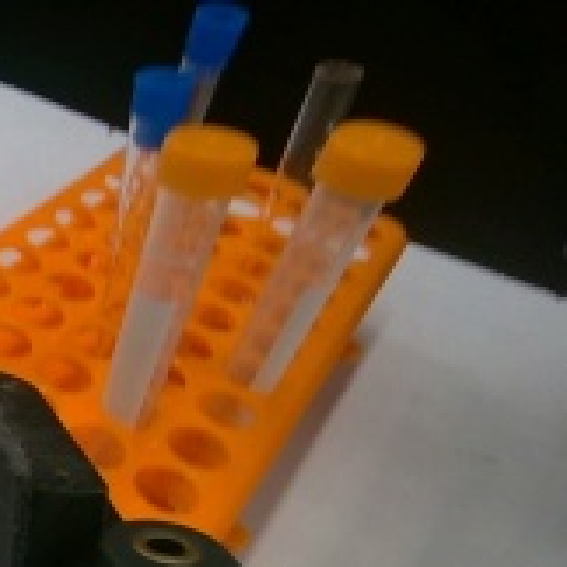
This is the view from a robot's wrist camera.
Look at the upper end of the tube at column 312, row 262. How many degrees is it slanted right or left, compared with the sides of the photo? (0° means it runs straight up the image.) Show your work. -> Ends: upper column 388, row 122; lower column 246, row 385
Result: right by 29°
